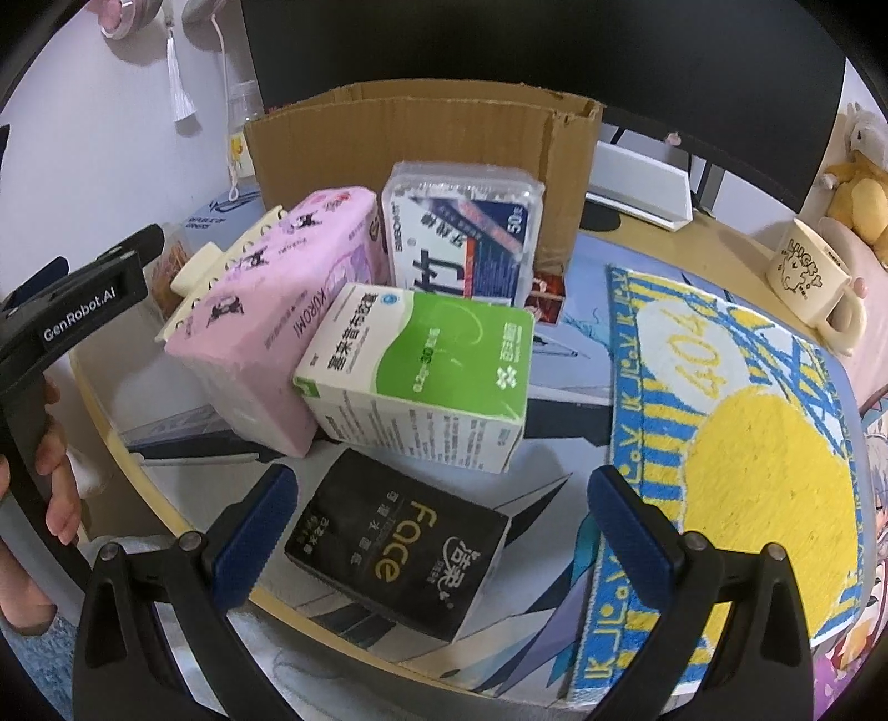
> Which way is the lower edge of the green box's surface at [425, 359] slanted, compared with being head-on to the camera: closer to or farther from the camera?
closer
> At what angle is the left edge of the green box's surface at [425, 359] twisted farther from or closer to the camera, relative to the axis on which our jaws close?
farther by 1°
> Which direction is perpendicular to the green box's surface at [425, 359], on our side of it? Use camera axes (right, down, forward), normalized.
x=-0.01, y=-0.58, z=-0.81
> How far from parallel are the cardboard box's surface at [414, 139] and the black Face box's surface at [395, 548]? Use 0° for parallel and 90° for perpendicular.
85°
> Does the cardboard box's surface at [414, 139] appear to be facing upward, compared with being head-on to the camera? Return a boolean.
false
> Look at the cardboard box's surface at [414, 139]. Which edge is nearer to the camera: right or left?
right
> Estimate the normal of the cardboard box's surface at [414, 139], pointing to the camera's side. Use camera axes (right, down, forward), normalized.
x=-0.34, y=0.78, z=-0.52
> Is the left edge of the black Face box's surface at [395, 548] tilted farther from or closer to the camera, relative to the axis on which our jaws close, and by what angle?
0°
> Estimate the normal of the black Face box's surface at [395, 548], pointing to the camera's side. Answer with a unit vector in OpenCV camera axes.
x=0.01, y=-0.62, z=-0.78
